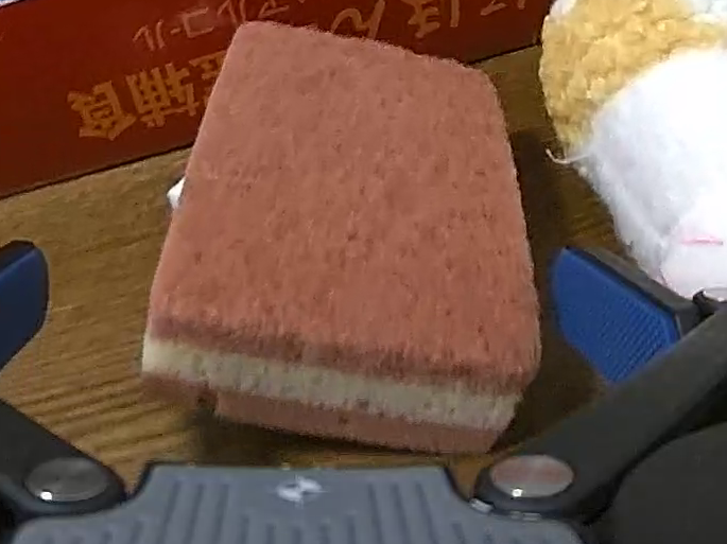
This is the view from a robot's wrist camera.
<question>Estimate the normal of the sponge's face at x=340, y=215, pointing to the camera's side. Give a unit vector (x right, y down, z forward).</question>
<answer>x=0.18, y=-0.64, z=-0.75</answer>
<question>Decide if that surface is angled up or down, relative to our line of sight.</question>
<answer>up</answer>
